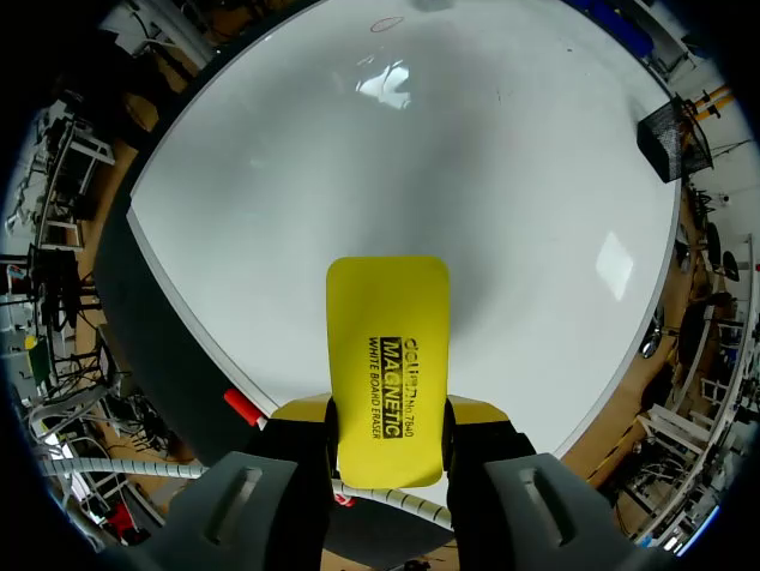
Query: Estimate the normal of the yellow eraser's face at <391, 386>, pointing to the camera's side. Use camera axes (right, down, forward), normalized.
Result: (-0.03, -0.08, -1.00)
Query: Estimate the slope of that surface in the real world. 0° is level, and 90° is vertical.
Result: 6 degrees
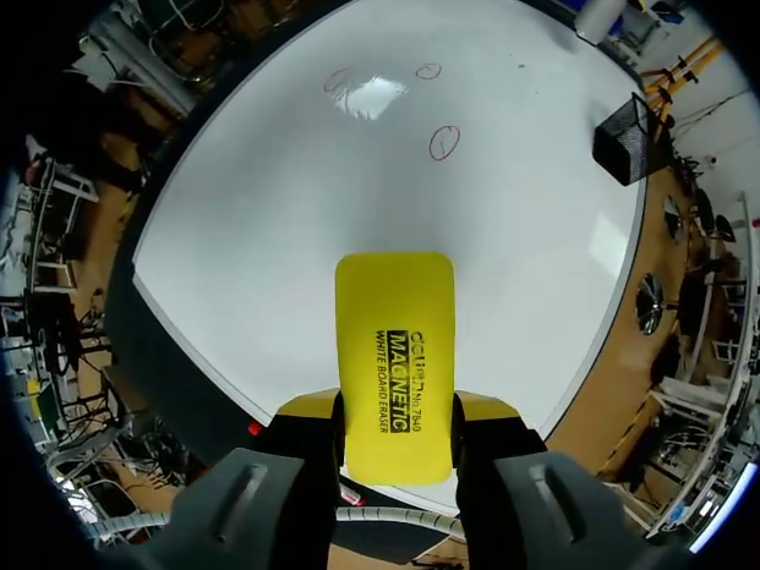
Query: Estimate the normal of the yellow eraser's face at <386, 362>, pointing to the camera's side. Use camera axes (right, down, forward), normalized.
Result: (-0.01, -0.16, -0.99)
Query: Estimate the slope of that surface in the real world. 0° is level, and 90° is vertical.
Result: 8 degrees
